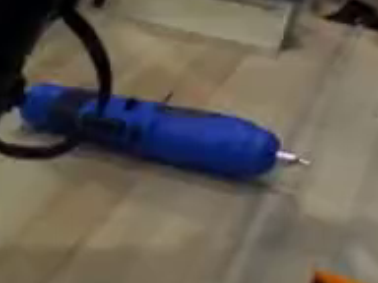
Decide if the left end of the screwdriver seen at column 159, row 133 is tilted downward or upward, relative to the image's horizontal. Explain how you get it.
Ends: left column 23, row 103; right column 307, row 166
Result: up
